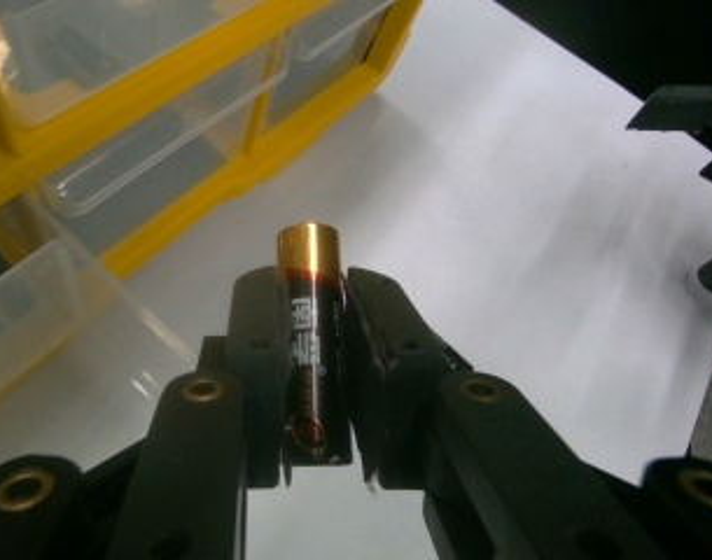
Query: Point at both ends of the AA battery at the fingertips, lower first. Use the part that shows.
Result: (319, 465) and (312, 224)
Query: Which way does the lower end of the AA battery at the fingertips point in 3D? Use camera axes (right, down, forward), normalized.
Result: (0.05, 0.96, -0.28)
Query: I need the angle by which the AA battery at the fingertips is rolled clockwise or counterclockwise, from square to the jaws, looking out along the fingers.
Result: 0°
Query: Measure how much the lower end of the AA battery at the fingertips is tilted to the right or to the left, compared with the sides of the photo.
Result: right by 2°
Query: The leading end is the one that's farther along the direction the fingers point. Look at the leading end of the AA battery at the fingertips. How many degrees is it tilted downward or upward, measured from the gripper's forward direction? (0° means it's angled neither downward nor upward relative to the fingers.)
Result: up by 56°
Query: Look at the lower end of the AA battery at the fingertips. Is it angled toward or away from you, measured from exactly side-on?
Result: toward
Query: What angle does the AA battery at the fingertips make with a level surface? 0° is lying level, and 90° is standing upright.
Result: 8°
